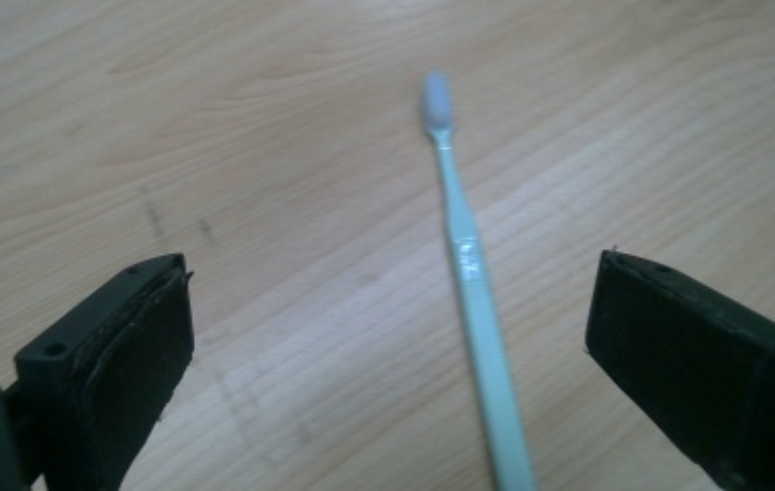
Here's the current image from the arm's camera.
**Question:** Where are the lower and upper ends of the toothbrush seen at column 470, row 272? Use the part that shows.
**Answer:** column 515, row 490 and column 428, row 73

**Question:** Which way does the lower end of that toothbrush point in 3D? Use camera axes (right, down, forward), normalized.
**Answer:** (0.13, 0.93, -0.35)

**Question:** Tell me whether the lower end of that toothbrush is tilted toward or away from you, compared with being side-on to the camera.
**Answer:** toward

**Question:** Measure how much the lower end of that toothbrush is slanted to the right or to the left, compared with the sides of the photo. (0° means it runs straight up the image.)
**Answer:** right by 12 degrees

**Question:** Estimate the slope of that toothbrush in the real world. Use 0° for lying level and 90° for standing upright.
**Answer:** 0 degrees

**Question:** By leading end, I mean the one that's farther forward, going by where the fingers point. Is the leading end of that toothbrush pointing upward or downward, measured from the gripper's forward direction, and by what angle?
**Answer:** up by 51 degrees

